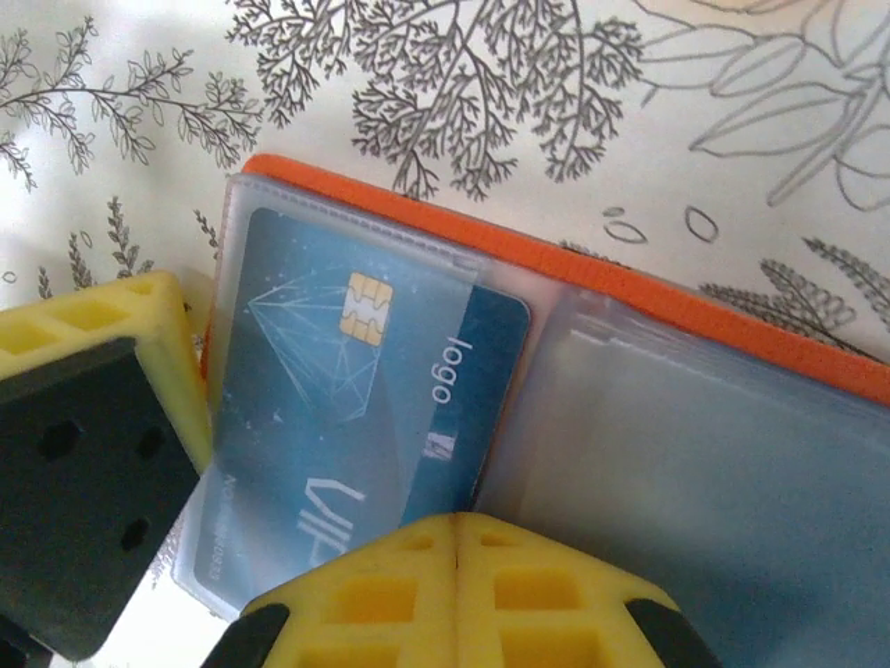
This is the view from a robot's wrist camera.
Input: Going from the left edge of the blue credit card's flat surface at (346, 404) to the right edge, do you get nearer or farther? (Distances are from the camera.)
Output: nearer
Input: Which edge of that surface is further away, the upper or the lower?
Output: lower
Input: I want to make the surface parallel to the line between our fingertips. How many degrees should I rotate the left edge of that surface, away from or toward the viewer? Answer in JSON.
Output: {"turn": "toward", "degrees": 25}
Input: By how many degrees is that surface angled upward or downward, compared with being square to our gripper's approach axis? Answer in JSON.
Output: {"direction": "up", "degrees": 15}
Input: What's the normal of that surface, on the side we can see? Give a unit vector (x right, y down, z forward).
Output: x=-0.42, y=0.16, z=-0.89
